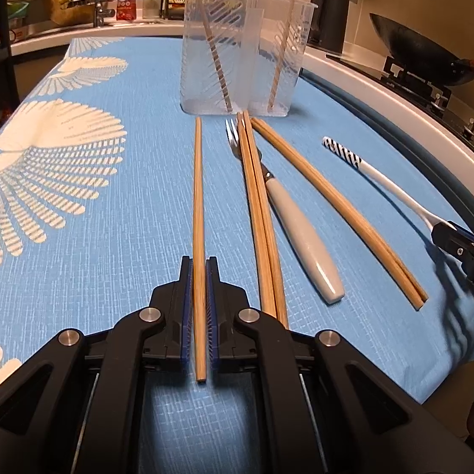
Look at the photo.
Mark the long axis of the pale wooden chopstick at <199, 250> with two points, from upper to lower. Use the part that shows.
<197, 117> and <200, 381>
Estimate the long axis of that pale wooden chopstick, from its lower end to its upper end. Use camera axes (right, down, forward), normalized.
[-0.12, -0.73, 0.67]
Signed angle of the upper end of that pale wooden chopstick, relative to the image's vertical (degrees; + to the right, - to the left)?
-1
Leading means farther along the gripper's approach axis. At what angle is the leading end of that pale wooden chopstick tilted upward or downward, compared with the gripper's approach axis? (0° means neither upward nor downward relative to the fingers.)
23° up
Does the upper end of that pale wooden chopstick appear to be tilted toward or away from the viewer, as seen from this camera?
away
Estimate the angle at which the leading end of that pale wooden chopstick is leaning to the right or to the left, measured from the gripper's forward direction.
0°
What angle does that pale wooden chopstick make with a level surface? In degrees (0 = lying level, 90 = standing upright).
4°
